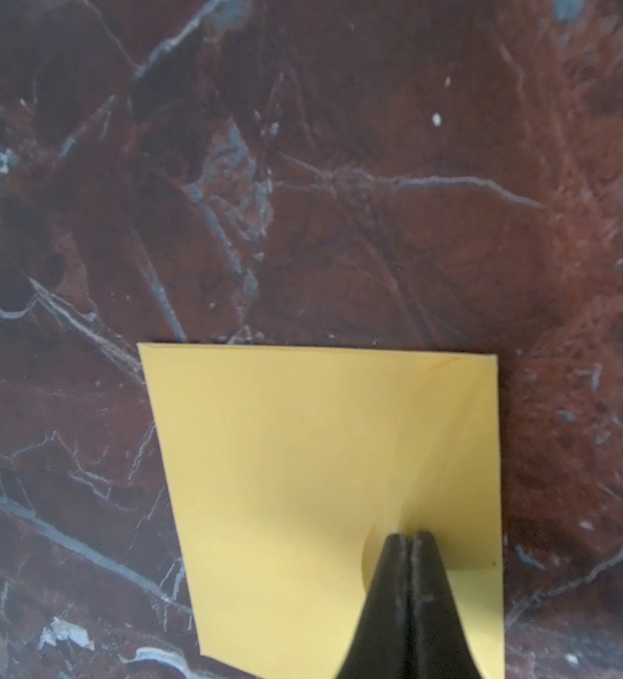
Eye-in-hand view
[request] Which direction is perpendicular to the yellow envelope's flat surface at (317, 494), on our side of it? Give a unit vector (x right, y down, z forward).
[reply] x=-0.57, y=0.22, z=-0.79
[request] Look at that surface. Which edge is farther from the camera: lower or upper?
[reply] lower
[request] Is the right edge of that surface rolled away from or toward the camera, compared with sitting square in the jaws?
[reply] toward
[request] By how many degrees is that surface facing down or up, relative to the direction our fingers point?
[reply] up by 13°
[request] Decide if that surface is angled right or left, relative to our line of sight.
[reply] left
